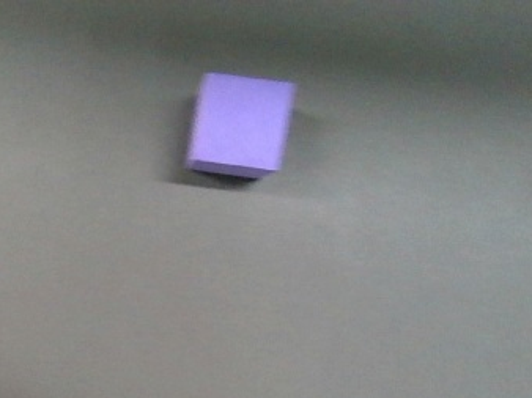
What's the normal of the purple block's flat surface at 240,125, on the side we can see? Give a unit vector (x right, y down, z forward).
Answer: (0.13, -0.04, -0.99)
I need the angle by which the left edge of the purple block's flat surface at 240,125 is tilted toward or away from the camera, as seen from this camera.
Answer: toward the camera by 5 deg
